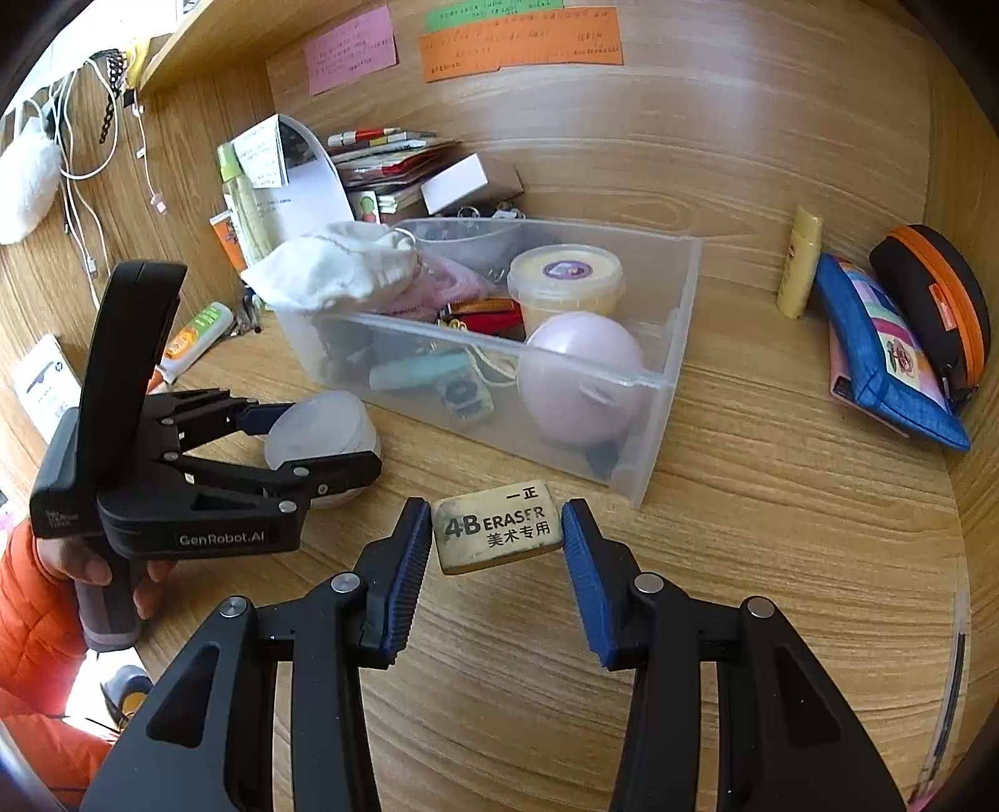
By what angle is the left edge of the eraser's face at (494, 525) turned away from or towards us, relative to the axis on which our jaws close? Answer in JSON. {"direction": "none", "degrees": 0}
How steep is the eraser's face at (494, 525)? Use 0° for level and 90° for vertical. 12°
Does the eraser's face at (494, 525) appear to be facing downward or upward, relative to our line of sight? up
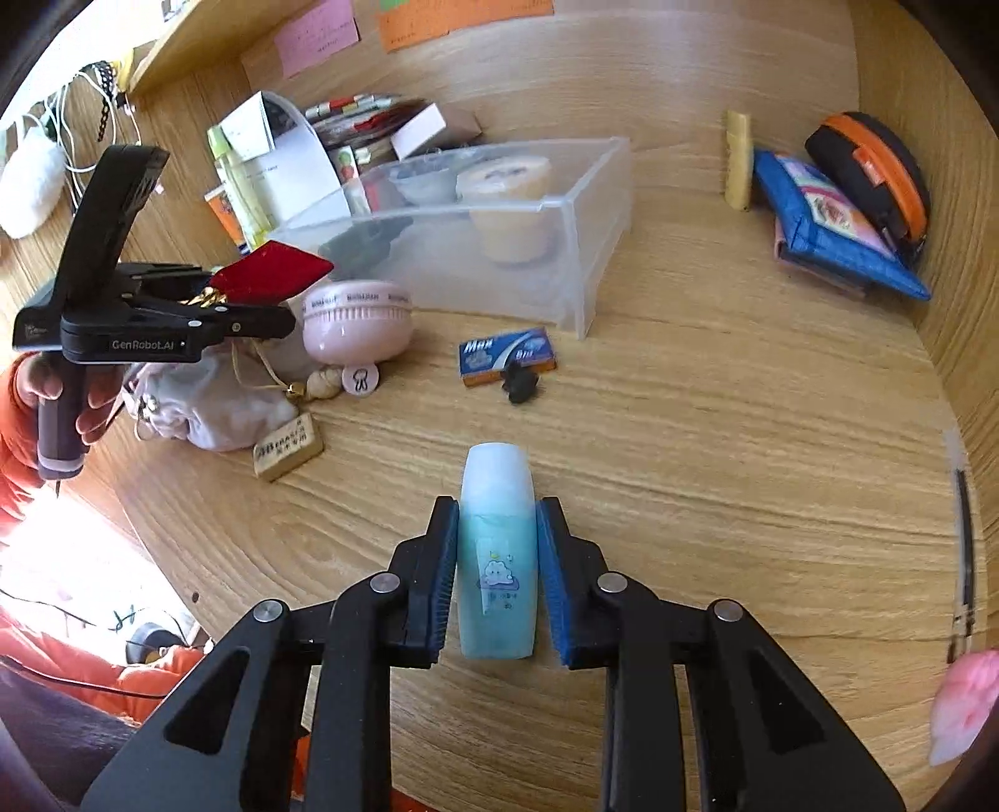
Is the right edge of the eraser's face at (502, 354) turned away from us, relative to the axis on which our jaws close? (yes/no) no
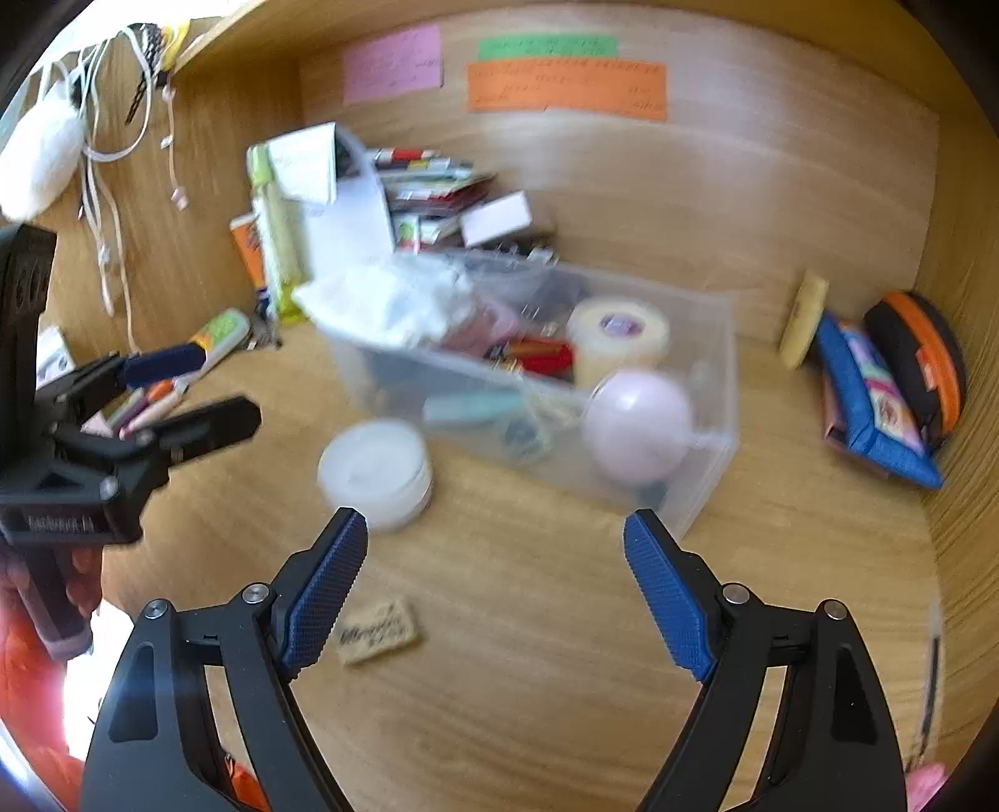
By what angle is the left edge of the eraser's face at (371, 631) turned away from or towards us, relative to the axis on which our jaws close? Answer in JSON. {"direction": "none", "degrees": 0}
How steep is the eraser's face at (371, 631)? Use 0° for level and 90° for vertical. 3°
